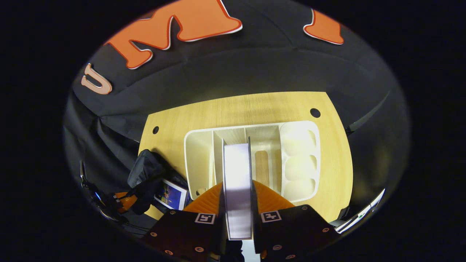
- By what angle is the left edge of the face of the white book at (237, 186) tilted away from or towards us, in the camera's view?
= away from us by 2°
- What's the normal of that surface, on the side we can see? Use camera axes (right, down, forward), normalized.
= [-0.07, -0.45, -0.89]
